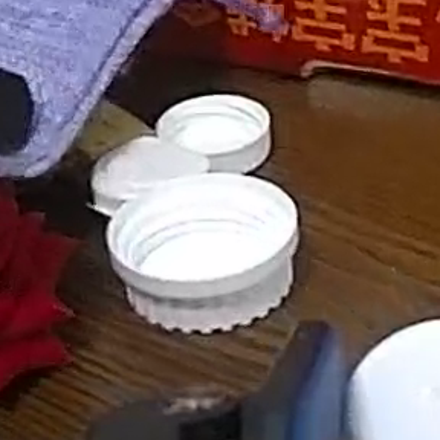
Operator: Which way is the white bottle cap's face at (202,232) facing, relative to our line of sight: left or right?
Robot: Left.
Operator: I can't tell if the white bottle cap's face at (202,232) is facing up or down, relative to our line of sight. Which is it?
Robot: Up.
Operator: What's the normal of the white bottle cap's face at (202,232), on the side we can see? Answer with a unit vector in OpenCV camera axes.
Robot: x=-0.13, y=-0.78, z=-0.61
